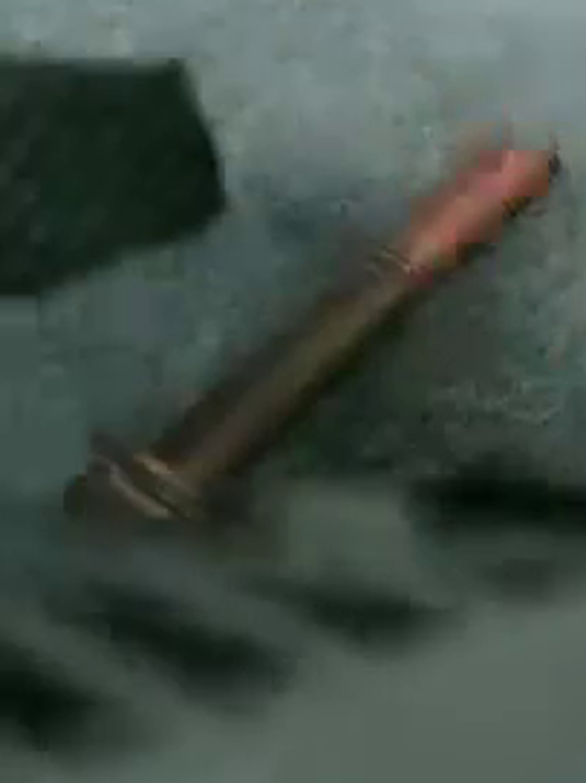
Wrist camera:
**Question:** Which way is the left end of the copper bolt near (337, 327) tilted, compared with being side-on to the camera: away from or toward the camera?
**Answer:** Toward the camera

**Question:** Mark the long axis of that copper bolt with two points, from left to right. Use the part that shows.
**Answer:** (109, 541) and (541, 139)

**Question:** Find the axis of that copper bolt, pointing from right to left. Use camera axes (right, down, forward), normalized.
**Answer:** [-0.68, 0.72, -0.14]

